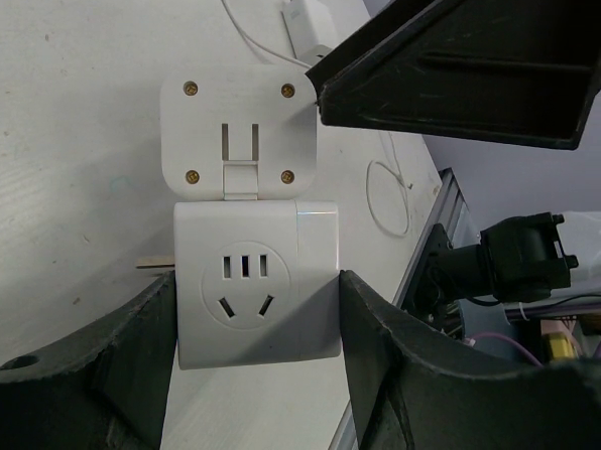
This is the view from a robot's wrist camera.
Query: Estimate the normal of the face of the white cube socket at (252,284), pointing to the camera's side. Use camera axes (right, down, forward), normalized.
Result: x=0.21, y=-0.03, z=-0.98
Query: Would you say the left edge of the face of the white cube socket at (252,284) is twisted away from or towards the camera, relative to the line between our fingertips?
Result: Towards.
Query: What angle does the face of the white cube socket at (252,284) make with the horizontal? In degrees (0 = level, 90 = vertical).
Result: 43°.
